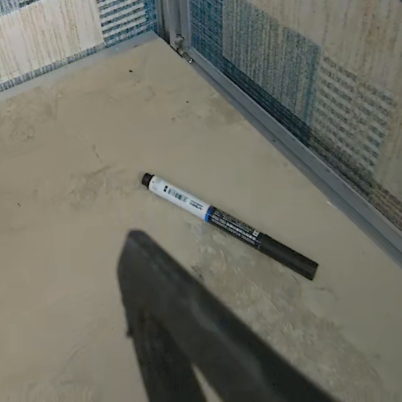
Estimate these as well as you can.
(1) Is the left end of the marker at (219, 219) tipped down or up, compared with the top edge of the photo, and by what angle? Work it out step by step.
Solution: Ends: left (142, 177); right (316, 272)
Result: Up by 29 deg
